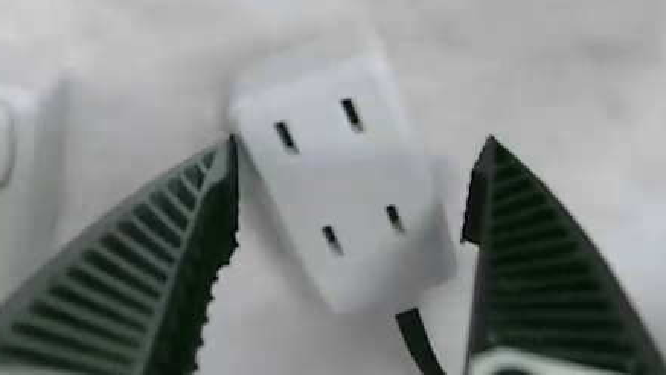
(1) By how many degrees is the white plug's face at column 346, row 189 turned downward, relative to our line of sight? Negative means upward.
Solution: 31
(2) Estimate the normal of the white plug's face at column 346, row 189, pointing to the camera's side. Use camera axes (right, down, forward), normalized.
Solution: (0.08, 0.51, -0.85)
